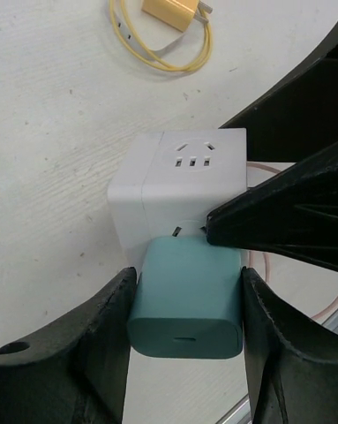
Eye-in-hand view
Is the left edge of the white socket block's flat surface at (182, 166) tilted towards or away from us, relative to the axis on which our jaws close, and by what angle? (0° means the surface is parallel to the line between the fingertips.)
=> 6° away
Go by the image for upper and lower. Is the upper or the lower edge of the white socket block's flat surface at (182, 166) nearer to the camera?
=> lower
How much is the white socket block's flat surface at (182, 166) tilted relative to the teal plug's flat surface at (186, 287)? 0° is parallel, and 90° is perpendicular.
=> 4°
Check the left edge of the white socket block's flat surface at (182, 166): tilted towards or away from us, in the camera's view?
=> away
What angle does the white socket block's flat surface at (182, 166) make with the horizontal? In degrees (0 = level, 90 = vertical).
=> 51°
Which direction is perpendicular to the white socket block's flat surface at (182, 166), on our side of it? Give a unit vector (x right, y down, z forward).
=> (-0.17, -0.76, -0.62)
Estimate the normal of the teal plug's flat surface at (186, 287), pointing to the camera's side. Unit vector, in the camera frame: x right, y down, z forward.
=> (-0.12, -0.79, -0.60)
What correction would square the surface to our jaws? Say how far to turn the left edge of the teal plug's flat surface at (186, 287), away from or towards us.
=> turn it 4° towards us
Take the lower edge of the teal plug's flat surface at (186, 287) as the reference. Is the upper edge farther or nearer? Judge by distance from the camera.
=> farther
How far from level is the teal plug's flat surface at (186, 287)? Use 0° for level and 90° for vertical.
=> 51°
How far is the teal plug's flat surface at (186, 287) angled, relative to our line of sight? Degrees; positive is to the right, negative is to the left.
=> -7
